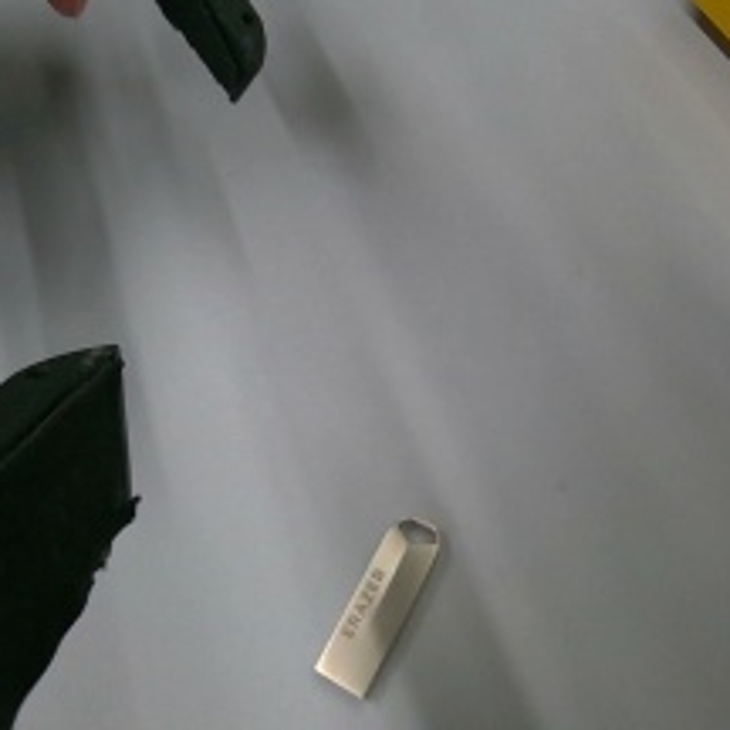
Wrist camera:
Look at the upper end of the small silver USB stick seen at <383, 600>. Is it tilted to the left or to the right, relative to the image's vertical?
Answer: To the right
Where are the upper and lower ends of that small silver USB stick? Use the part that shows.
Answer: <425, 520> and <337, 685>
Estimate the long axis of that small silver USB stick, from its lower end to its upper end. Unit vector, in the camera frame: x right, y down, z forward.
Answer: [0.50, -0.80, 0.33]
